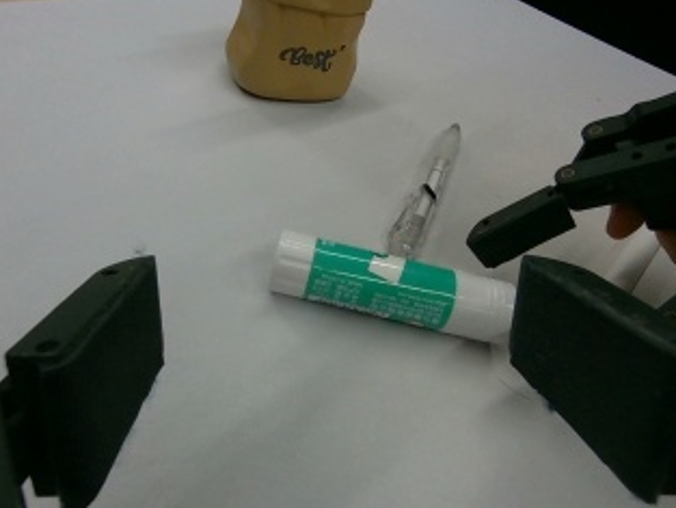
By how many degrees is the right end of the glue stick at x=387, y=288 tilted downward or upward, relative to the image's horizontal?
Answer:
14° down
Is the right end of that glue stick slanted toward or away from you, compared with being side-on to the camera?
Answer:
Away
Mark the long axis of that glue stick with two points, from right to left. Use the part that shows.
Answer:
x=511, y=319 and x=275, y=260
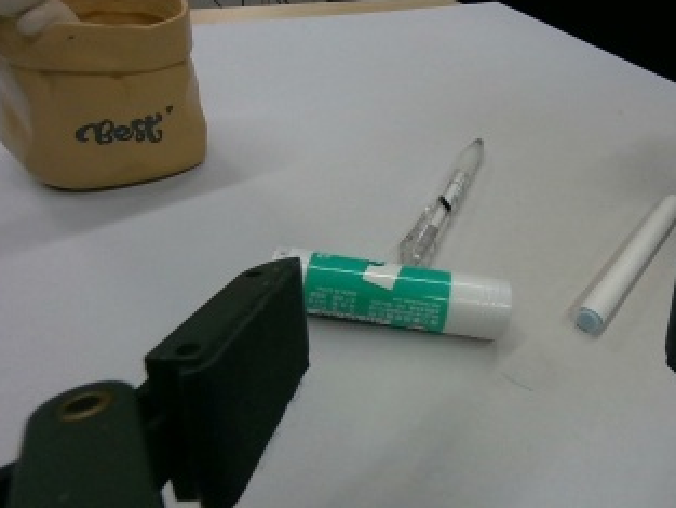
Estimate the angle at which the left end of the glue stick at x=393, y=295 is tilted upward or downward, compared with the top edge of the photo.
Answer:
9° up
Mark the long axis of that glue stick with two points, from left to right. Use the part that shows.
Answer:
x=270, y=274 and x=509, y=314
